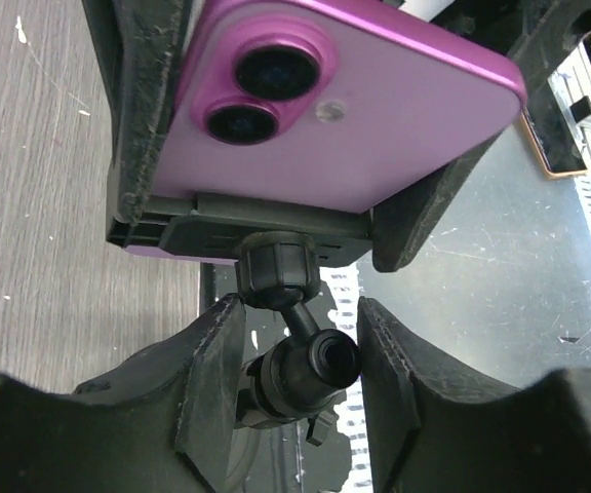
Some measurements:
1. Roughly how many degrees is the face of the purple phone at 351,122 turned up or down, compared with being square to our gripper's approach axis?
down by 22°
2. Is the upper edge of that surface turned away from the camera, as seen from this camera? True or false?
false
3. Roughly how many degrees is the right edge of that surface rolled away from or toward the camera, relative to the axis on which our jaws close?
away by 4°
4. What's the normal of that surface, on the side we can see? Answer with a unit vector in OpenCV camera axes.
[0.06, 0.95, -0.31]
